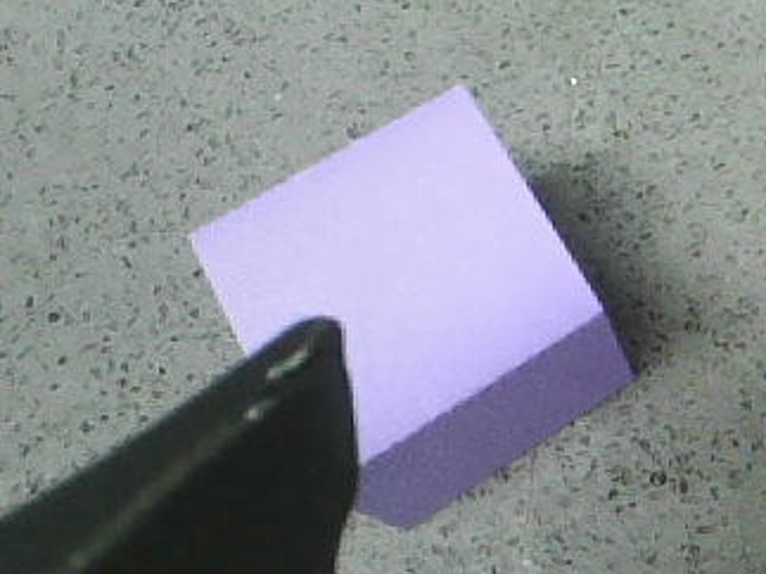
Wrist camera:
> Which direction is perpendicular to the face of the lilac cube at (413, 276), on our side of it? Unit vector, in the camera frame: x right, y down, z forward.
[-0.28, -0.29, -0.92]
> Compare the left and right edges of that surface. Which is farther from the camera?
the left edge
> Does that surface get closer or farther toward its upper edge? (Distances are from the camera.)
farther
